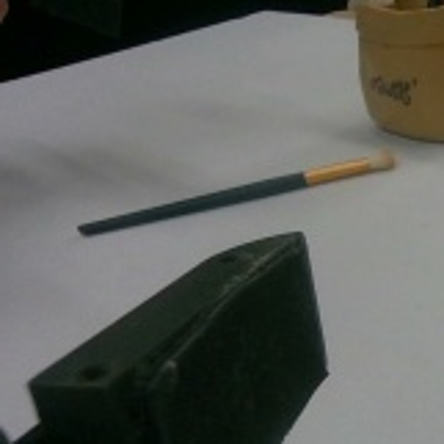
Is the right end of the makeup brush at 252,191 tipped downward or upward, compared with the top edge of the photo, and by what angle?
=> 13 deg up
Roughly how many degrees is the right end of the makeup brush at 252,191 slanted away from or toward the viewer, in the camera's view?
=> 10 deg toward
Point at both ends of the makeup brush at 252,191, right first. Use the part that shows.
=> 393,158 and 80,231
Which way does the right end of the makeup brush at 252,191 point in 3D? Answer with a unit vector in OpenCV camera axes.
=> (0.93, -0.28, -0.22)
